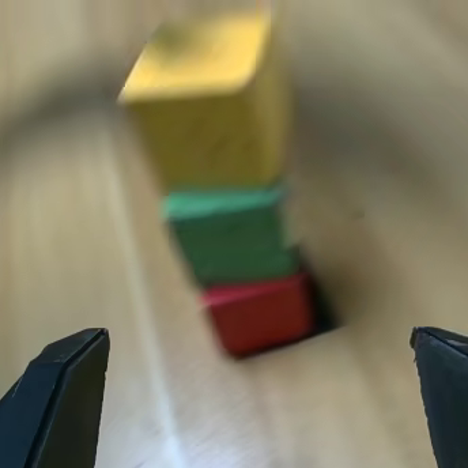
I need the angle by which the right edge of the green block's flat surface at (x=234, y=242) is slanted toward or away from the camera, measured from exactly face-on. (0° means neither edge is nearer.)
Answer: 6 degrees away
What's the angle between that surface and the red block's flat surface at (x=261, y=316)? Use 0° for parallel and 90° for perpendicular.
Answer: 7 degrees
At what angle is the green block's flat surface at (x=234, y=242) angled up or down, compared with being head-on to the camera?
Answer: 43 degrees down
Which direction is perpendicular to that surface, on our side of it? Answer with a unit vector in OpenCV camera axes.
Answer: [0.07, 0.67, -0.74]
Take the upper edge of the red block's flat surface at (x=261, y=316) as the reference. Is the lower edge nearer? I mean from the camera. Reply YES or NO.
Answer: NO
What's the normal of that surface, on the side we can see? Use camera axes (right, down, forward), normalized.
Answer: [0.19, 0.64, -0.74]
